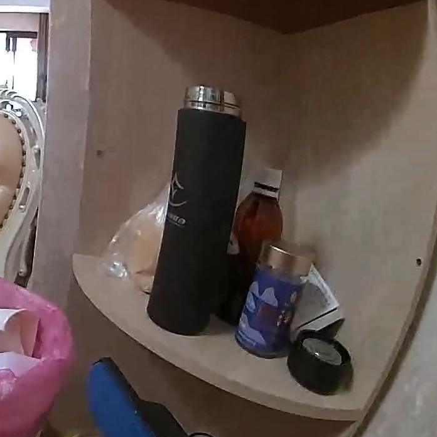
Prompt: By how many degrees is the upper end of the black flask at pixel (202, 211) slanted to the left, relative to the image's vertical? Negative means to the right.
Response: -7

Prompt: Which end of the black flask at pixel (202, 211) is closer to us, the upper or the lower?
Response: upper

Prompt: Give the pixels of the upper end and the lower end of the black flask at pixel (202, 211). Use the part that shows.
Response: (208, 86) and (179, 335)

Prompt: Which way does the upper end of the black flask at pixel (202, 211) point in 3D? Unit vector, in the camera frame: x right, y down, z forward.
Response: (0.16, -0.97, -0.17)

